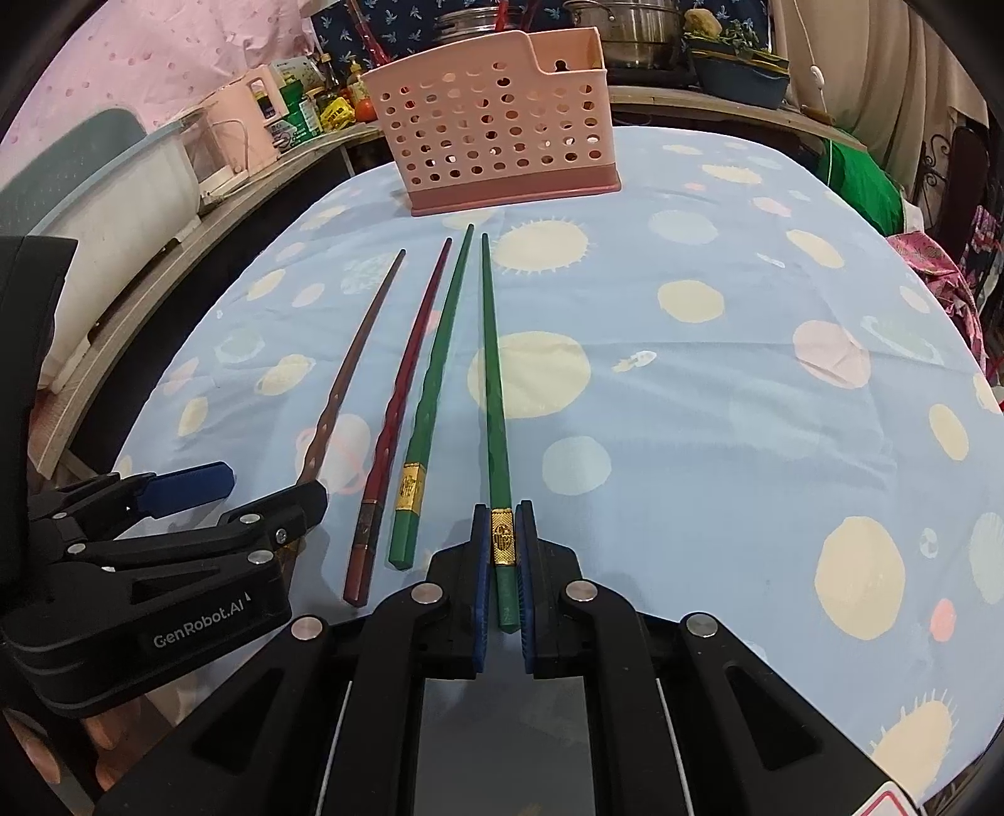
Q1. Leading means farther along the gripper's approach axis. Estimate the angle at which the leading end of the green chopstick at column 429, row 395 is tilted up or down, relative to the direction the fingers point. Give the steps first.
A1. Ends: upper column 471, row 224; lower column 398, row 569
Axis, lower to upper (right, down, forward): (0.05, -0.78, 0.62)
Fingers: (0.00, -0.22, 0.98)
Result: 39° up

